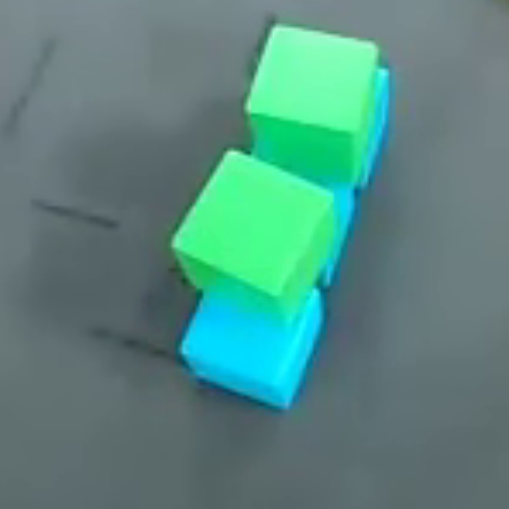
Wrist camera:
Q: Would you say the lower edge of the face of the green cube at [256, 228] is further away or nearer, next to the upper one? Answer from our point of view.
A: Nearer
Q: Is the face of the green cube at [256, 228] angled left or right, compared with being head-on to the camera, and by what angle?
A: Left by 5 deg
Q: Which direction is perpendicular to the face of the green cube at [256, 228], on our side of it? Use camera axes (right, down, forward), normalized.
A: x=-0.09, y=-0.37, z=-0.92
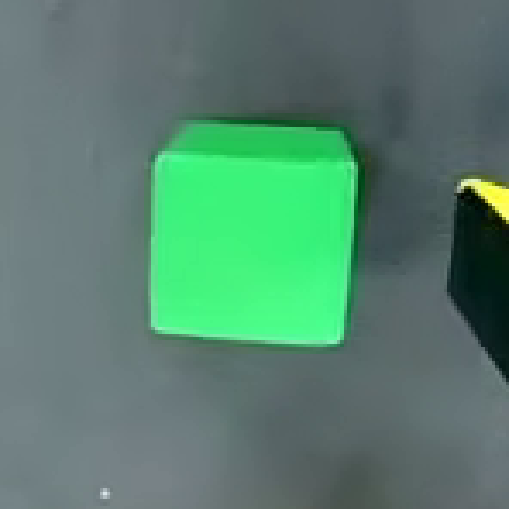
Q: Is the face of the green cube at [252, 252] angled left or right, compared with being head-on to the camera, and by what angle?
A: Left by 4 deg
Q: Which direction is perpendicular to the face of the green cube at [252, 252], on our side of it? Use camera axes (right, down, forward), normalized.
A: x=-0.06, y=0.32, z=-0.94
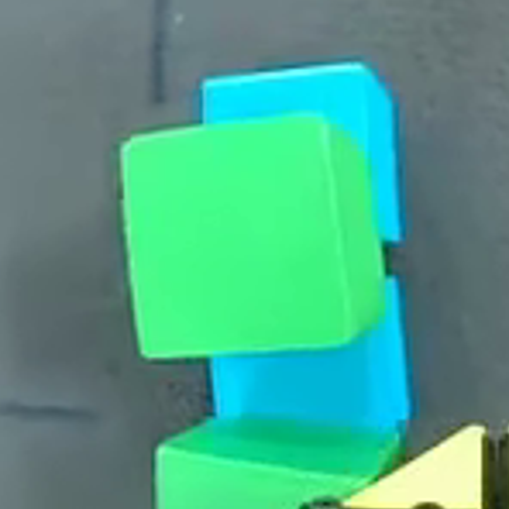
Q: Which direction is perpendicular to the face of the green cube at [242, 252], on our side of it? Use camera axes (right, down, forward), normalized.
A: x=-0.32, y=0.00, z=-0.95
